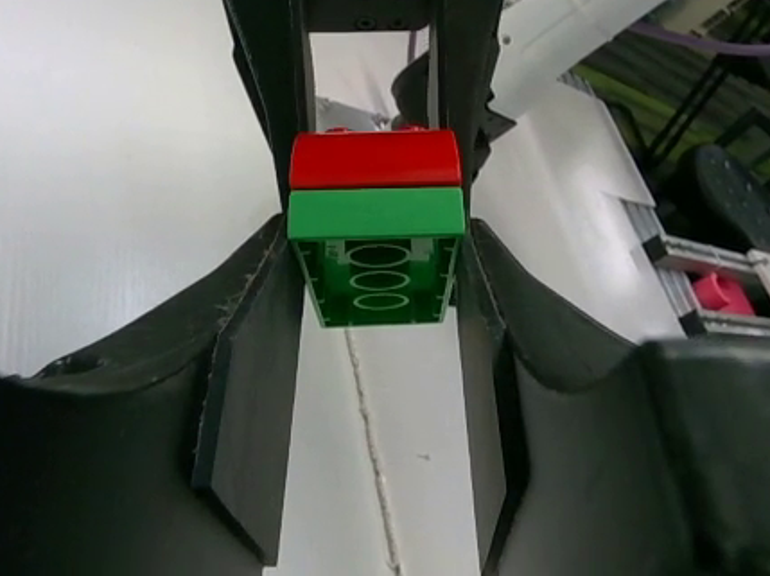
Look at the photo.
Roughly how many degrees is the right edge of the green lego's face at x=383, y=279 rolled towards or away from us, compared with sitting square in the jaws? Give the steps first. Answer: Normal (right, down, forward): (0.03, 0.91, -0.41)
Line between the fingertips: (1.00, -0.01, -0.04)
Result: Away from us by 2°
